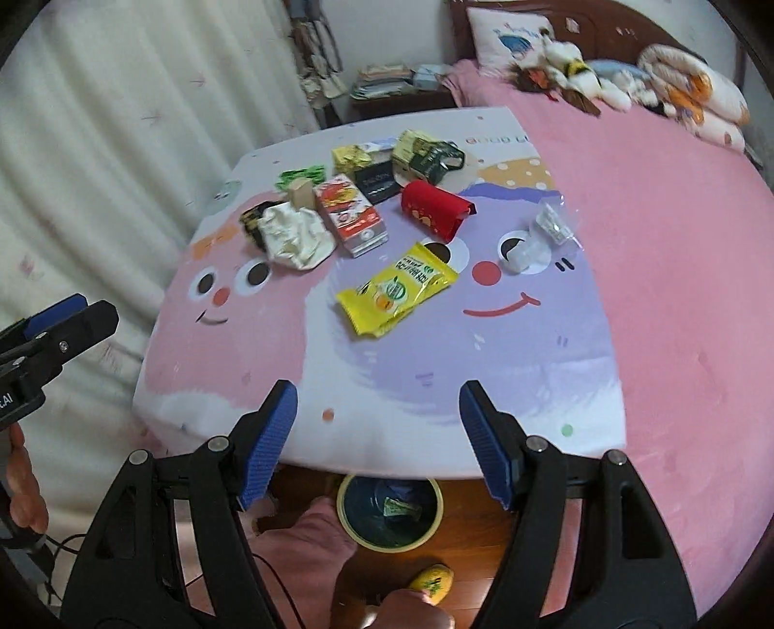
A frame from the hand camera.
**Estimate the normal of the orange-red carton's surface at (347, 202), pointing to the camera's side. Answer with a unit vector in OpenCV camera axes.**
x=-0.24, y=-0.46, z=-0.86

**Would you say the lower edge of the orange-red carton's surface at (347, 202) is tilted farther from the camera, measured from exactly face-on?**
no

